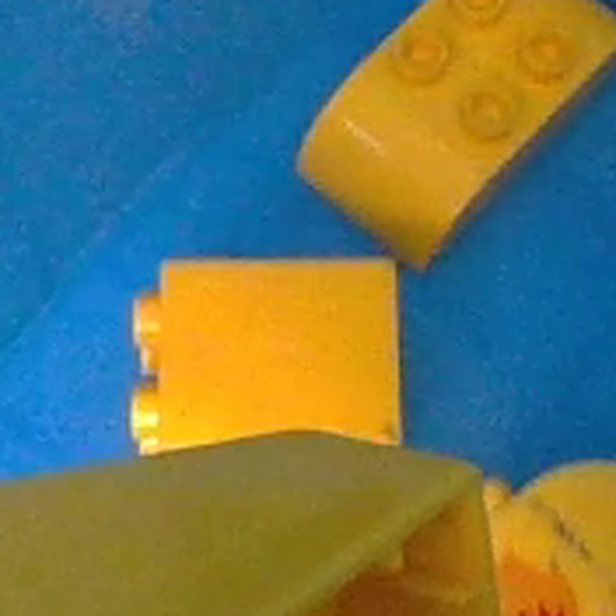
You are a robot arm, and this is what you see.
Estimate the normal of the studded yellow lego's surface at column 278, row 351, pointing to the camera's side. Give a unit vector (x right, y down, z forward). (0.01, -0.32, -0.95)
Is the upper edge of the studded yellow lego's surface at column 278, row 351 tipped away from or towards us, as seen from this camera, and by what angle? 17° away from us.
